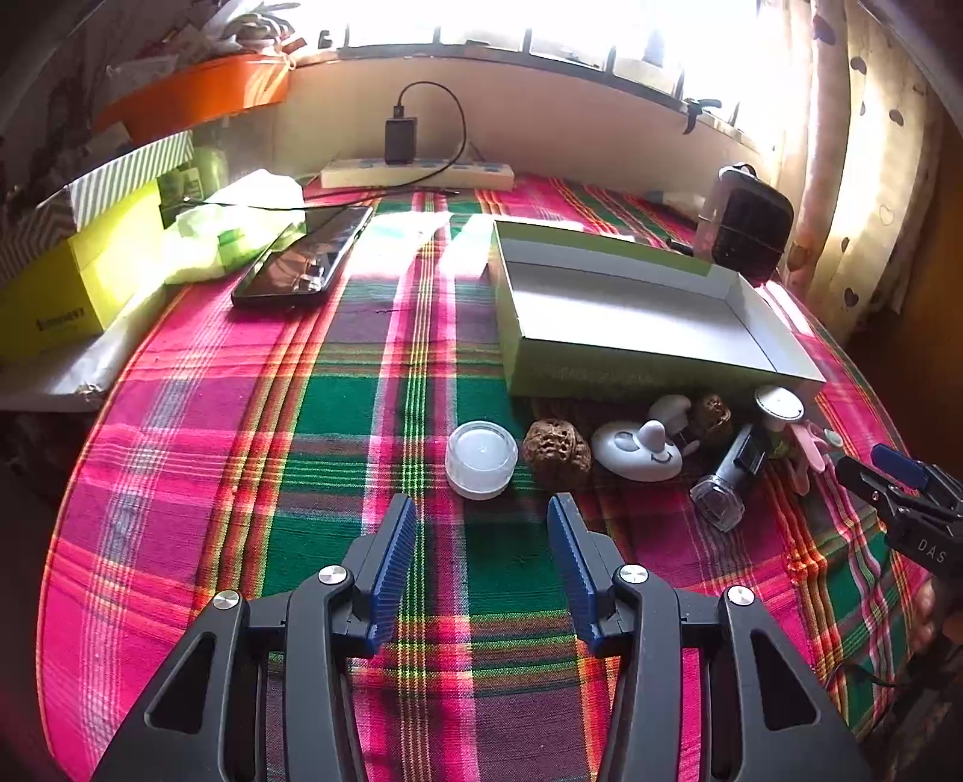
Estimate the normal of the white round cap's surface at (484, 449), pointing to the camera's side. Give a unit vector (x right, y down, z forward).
(0.12, -0.66, -0.74)
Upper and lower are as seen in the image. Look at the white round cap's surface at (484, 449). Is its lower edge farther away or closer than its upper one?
Closer.
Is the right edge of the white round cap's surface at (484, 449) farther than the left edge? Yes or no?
Yes.
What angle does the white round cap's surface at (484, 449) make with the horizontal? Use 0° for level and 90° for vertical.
2 degrees.
